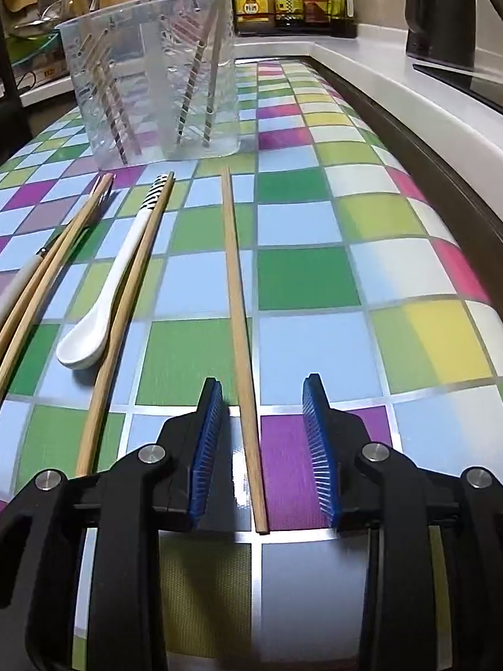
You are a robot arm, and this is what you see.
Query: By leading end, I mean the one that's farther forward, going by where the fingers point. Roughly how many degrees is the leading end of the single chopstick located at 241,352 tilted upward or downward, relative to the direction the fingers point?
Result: upward by 32°
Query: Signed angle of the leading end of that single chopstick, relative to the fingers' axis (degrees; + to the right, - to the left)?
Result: -8
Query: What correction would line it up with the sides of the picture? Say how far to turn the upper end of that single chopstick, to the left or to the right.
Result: turn it to the right by 6°
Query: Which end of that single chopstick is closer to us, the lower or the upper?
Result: the lower end
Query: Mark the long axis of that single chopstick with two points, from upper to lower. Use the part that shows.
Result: 225,168 and 262,534
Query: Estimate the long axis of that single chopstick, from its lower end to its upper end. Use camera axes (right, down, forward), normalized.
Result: x=-0.10, y=-0.78, z=0.61
